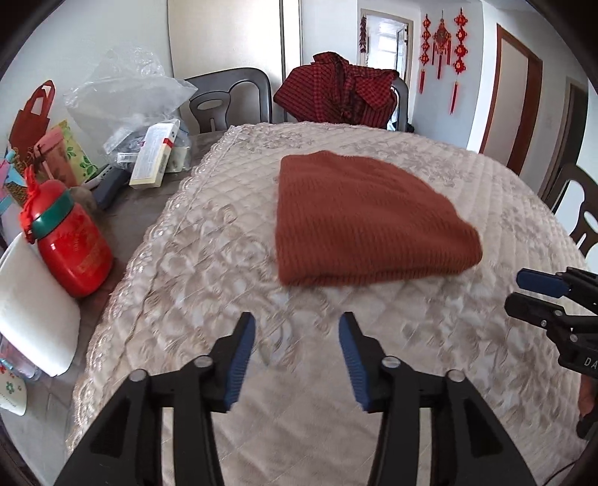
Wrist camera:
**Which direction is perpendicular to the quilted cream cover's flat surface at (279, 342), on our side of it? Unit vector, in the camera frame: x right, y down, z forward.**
(0.00, -0.73, -0.69)

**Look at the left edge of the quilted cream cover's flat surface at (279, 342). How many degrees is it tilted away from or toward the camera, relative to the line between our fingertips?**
2° away from the camera

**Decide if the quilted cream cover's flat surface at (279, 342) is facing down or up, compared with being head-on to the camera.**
up

